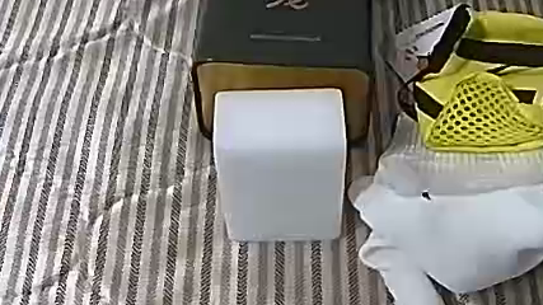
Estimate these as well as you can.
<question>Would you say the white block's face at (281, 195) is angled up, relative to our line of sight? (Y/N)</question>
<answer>N</answer>
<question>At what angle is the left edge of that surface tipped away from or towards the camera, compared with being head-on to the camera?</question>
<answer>towards by 3 degrees</answer>
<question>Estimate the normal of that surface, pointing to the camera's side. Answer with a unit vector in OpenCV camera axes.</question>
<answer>[0.01, 0.83, -0.56]</answer>
